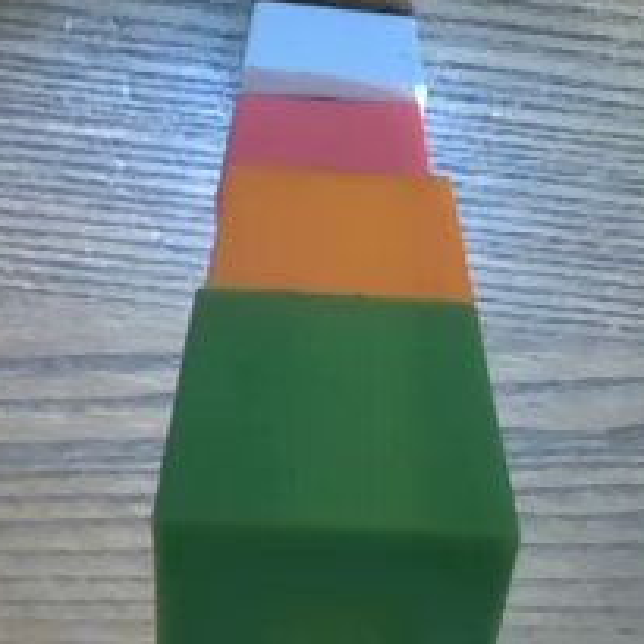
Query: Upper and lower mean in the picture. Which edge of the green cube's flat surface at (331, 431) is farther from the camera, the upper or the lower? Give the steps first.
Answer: Normal (right, down, forward): (0.06, -0.73, -0.68)
Result: upper
